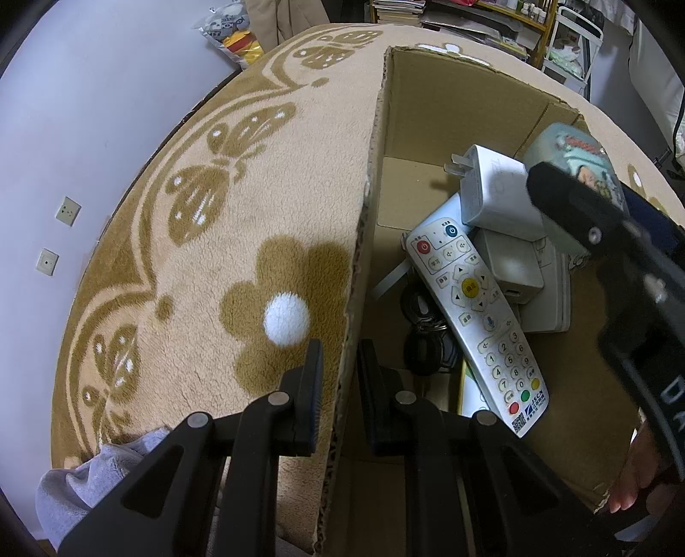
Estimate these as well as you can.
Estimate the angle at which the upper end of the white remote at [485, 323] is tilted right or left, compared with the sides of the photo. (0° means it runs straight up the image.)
27 deg left

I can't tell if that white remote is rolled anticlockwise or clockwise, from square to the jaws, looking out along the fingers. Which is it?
anticlockwise

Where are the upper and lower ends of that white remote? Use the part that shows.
[424, 221] and [531, 431]

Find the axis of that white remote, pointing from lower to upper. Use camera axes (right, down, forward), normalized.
x=-0.48, y=-0.85, z=0.21

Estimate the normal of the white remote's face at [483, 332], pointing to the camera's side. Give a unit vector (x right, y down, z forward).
x=0.12, y=-0.30, z=-0.95

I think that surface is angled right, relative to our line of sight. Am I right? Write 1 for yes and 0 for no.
1

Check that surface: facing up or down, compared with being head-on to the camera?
up

